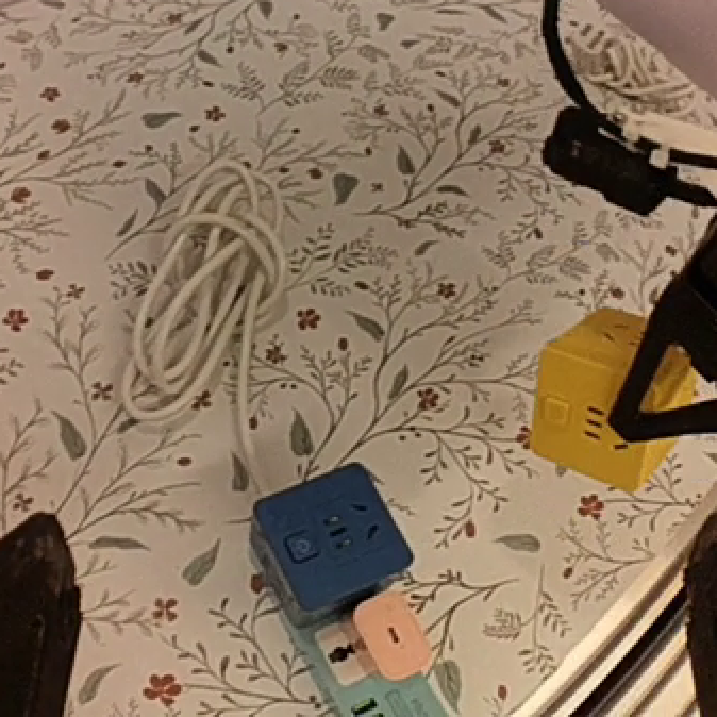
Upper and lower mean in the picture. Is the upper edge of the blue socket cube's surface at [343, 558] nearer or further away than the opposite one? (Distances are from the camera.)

Further away.

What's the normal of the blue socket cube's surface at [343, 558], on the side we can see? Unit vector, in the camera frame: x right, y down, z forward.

x=0.15, y=-0.50, z=-0.85

